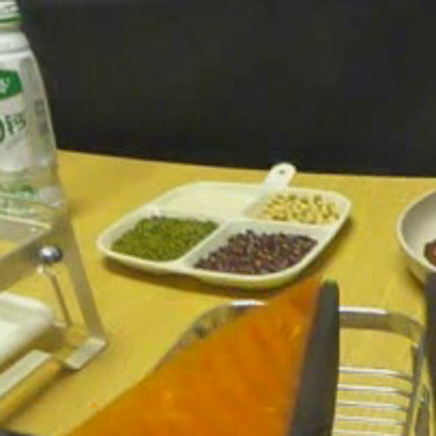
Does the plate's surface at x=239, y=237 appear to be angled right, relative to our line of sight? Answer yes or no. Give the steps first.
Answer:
Normal (right, down, forward): x=-0.10, y=-0.89, z=-0.44
Result: No
